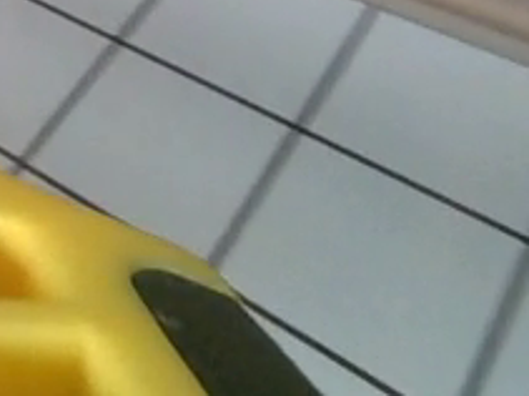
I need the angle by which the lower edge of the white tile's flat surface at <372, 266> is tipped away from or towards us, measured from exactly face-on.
30° towards
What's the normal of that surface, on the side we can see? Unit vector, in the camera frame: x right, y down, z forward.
x=0.11, y=-0.53, z=-0.84
